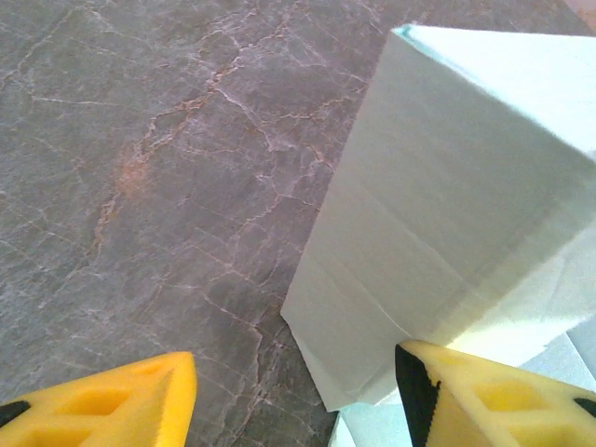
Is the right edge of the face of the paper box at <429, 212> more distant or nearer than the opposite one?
nearer
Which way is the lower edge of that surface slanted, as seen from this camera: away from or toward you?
away
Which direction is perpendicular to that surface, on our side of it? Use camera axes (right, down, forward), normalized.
(-0.75, 0.34, -0.57)
